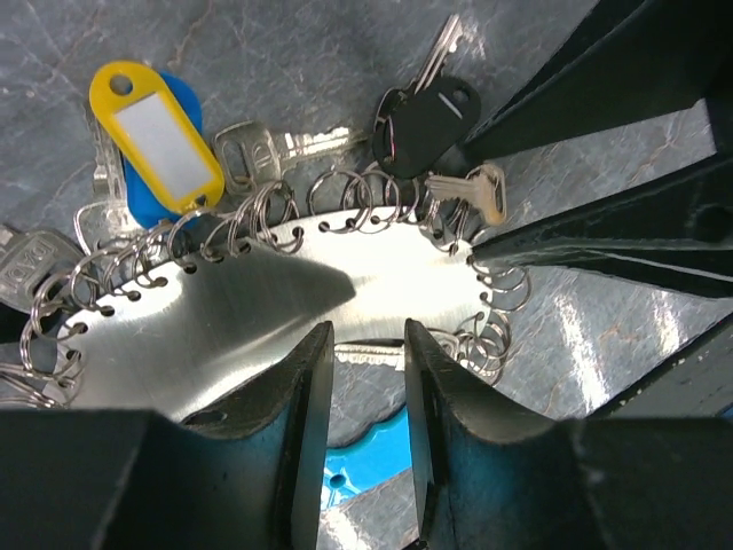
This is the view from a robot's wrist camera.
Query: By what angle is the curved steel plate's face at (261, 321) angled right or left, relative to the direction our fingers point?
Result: right by 23°
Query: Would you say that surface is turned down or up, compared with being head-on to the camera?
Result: down
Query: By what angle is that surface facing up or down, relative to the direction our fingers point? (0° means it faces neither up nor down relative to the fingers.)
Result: up by 33°
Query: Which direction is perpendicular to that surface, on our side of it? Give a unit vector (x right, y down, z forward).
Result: x=0.32, y=0.28, z=-0.91
